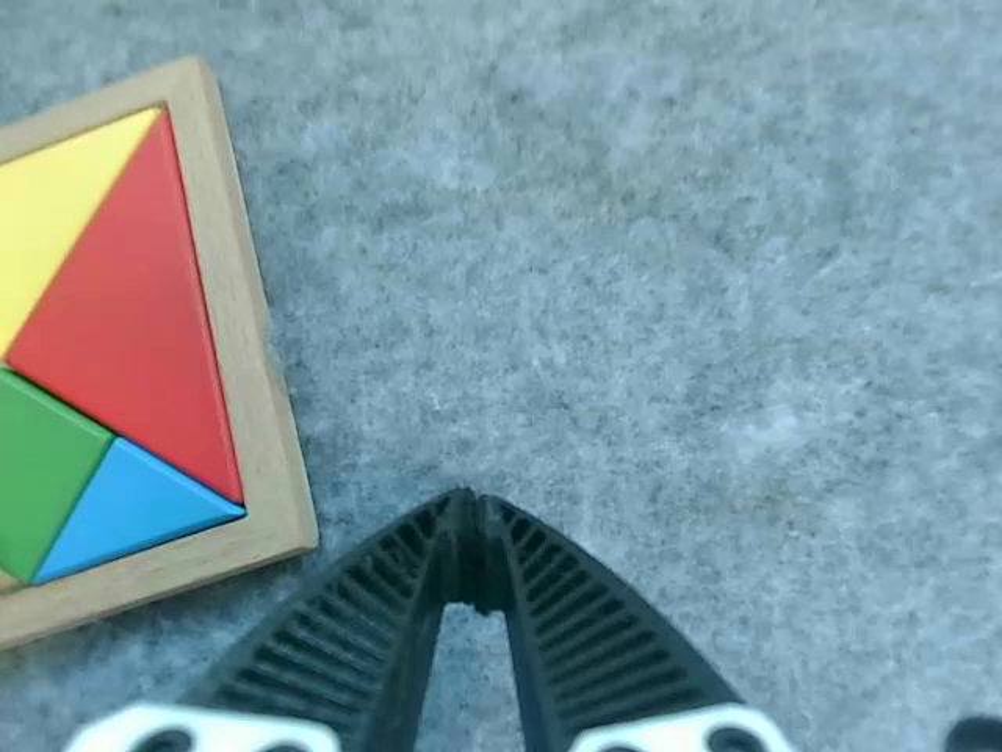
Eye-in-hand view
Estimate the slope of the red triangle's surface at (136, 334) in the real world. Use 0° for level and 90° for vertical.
1 degree

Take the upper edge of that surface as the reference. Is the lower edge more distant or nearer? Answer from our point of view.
nearer

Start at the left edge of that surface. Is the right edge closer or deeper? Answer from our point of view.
closer

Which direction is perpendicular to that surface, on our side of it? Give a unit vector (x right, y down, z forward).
(-0.15, -0.23, -0.96)

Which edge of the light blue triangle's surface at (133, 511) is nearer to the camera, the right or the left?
the right edge

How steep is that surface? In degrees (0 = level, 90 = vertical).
2 degrees

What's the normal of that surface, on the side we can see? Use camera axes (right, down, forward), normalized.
(-0.16, -0.19, -0.97)

